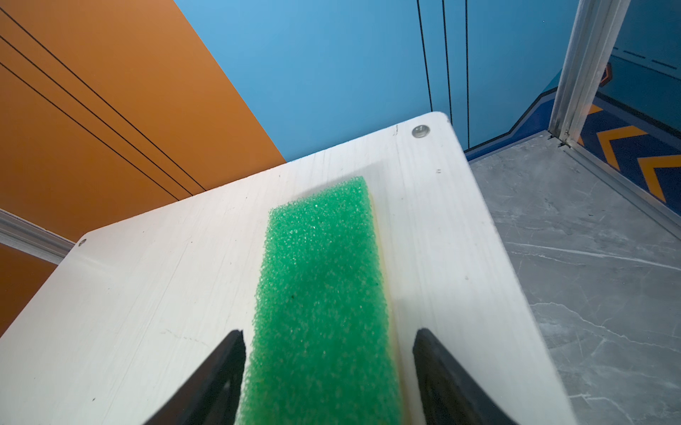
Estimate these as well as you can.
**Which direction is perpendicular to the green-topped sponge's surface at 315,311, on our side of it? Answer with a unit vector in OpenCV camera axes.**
x=-0.32, y=-0.57, z=-0.75

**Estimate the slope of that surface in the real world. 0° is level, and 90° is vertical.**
5°

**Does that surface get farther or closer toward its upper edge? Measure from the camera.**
farther

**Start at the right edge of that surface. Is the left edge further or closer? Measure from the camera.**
further

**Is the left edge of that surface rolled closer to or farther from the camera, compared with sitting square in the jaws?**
farther

